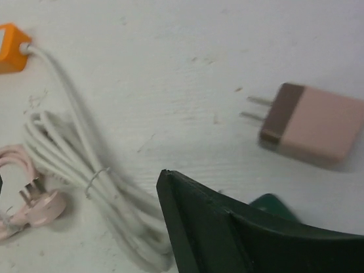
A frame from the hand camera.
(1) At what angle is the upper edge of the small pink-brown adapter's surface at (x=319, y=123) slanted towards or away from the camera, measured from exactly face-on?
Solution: 19° away from the camera
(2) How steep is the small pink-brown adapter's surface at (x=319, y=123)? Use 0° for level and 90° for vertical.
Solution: 1°
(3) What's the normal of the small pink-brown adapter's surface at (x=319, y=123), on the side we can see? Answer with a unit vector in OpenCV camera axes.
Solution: [-0.17, -0.29, -0.94]
